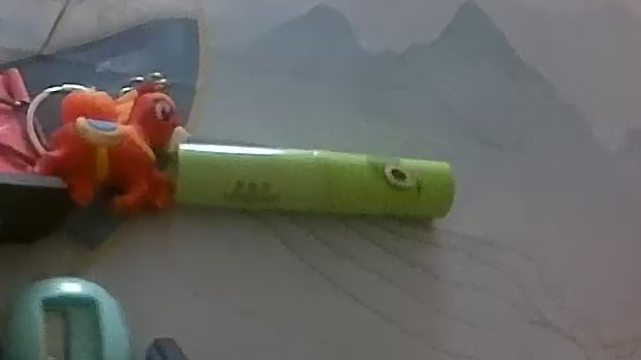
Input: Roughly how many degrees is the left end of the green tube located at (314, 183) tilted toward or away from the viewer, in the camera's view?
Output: Toward the viewer by 18 degrees.
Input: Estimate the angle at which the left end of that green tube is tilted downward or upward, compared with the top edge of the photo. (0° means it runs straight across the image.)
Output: Upward by 4 degrees.
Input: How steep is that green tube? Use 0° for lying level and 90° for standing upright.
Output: 0 degrees.
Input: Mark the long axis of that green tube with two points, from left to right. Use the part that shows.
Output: (173, 173) and (453, 194)
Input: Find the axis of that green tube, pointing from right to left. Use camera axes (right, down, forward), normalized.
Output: (-0.95, -0.07, -0.30)
